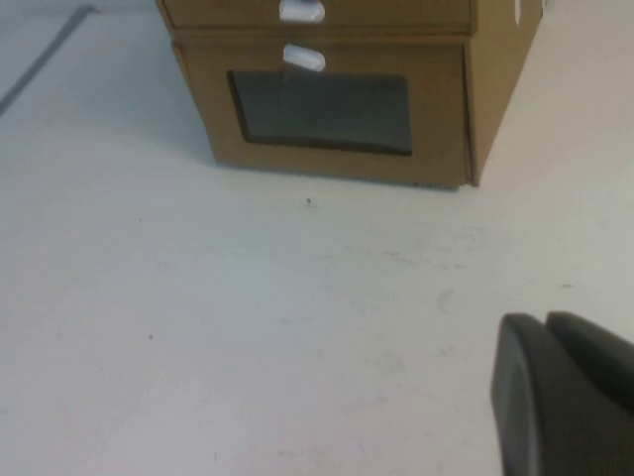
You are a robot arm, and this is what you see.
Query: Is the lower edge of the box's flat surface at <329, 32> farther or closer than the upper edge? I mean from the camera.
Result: farther
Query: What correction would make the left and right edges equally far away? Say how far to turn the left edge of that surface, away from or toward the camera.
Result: turn it toward the camera by 27 degrees
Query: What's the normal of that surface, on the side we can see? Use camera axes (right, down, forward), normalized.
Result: [-0.41, 0.70, -0.58]
